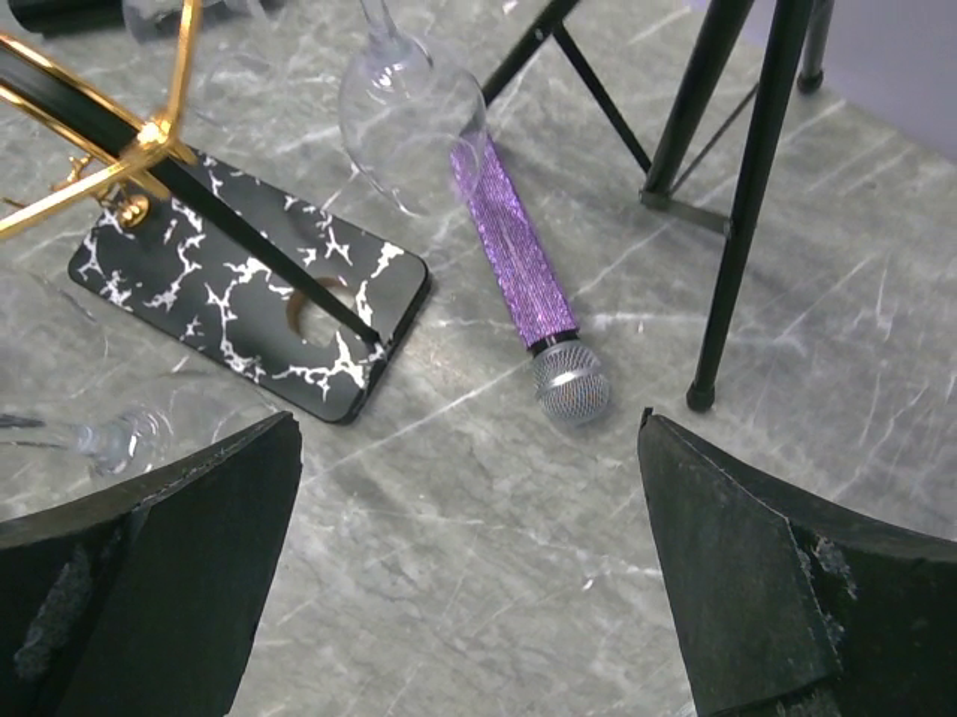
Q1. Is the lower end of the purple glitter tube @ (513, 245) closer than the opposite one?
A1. Yes.

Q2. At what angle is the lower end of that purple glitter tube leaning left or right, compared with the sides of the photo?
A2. Right by 22 degrees.

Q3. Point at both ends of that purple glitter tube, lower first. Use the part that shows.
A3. (551, 341) and (473, 144)

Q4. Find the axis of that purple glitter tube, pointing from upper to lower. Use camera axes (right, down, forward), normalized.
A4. [0.32, 0.90, -0.29]

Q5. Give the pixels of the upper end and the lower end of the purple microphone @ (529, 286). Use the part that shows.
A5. (469, 145) and (587, 421)

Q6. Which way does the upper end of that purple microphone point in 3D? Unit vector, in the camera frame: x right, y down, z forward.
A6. [-0.33, -0.89, 0.32]

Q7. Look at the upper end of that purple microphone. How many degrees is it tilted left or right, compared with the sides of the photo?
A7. Left by 23 degrees.

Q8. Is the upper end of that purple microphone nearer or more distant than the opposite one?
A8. More distant.

